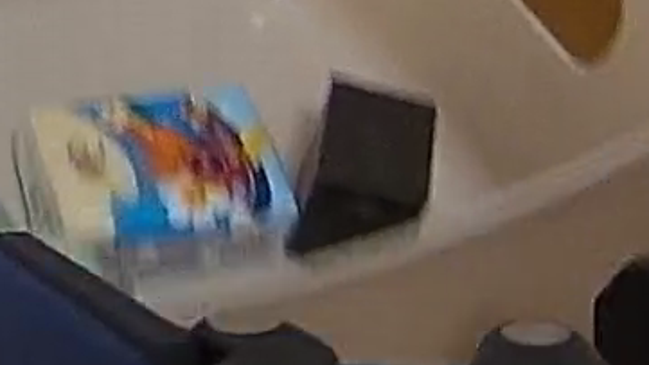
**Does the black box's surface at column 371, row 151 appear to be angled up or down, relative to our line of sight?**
up

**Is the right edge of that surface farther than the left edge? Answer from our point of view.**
yes

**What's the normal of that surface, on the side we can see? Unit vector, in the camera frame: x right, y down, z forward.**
x=0.29, y=-0.66, z=-0.70

